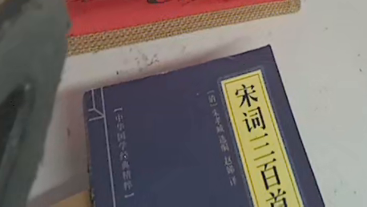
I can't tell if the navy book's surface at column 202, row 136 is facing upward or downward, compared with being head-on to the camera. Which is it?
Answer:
Upward
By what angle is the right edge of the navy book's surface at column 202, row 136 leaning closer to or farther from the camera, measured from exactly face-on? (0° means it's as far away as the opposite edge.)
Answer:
19° farther from the camera
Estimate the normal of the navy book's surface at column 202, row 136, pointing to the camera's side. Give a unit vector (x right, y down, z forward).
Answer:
[0.26, -0.50, -0.83]
